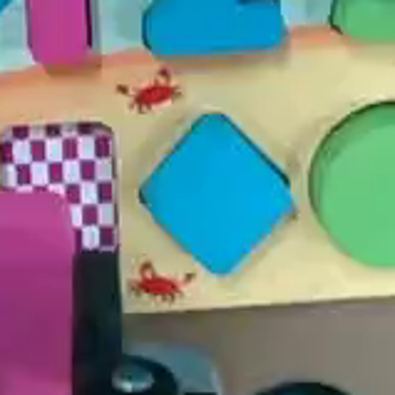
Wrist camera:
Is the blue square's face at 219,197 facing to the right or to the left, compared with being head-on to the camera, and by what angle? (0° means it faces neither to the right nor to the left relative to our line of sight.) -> to the right by 11°
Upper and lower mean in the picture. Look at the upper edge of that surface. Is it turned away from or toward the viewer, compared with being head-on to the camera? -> toward the viewer
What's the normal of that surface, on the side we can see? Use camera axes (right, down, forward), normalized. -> [0.15, 0.34, -0.93]
